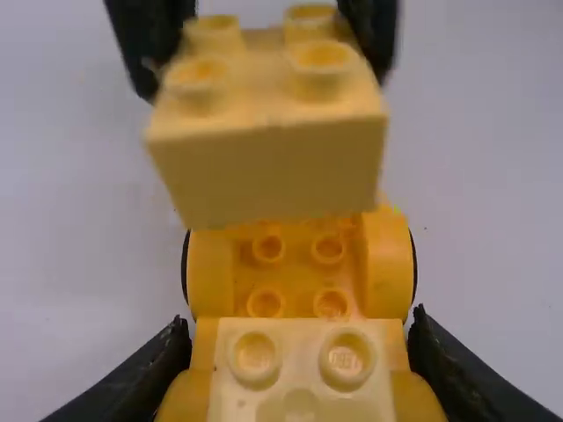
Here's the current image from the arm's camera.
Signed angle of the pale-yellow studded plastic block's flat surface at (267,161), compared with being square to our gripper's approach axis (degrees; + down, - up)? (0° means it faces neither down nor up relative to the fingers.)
21
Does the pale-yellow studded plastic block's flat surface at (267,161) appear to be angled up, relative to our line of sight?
no
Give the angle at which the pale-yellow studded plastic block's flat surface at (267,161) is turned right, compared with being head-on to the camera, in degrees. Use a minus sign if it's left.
0
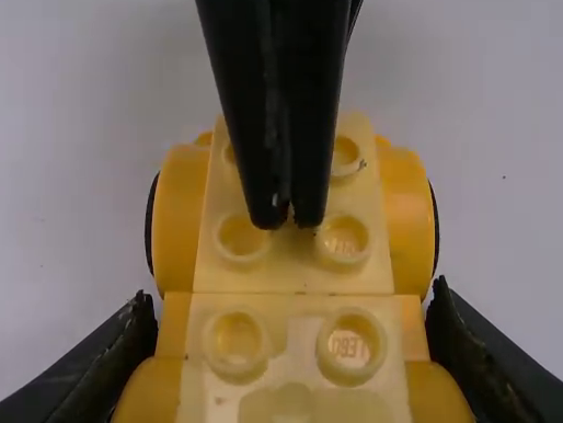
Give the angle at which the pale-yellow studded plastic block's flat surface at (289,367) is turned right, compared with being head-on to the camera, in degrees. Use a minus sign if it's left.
1
